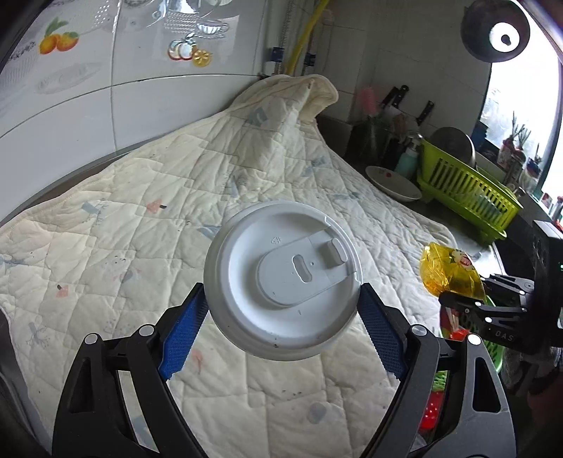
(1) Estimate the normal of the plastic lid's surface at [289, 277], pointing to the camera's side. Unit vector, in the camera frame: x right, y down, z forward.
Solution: (0.22, -0.32, -0.92)
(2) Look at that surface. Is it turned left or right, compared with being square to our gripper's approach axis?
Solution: Right.
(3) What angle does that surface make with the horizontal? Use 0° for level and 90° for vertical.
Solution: 30°.
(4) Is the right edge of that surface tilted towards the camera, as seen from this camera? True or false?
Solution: False.
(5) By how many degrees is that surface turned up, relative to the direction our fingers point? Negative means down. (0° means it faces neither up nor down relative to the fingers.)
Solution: 35
